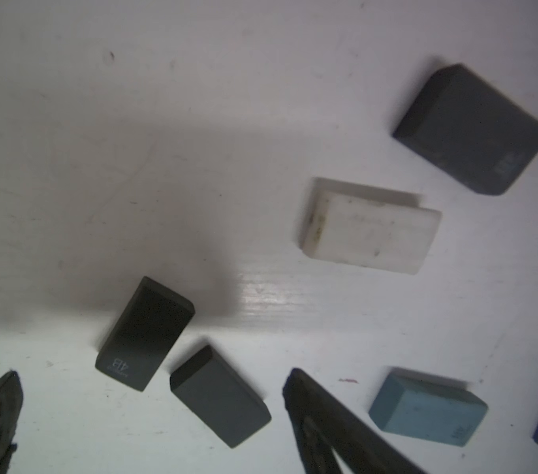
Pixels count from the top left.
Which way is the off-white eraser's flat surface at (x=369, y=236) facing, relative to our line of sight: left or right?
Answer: Right.
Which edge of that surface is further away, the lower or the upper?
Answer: Lower.
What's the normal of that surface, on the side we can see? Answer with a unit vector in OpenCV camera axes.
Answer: [0.37, 0.30, -0.88]
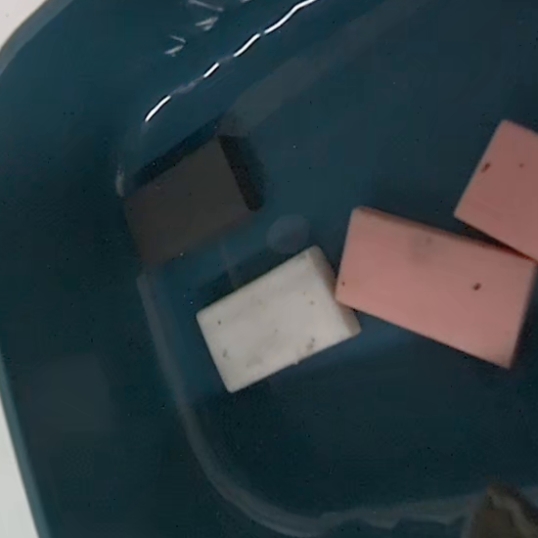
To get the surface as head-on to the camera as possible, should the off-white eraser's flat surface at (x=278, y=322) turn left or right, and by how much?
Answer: Turn it 27° right.
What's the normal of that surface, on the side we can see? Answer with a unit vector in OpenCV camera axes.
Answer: [-0.45, 0.13, -0.88]
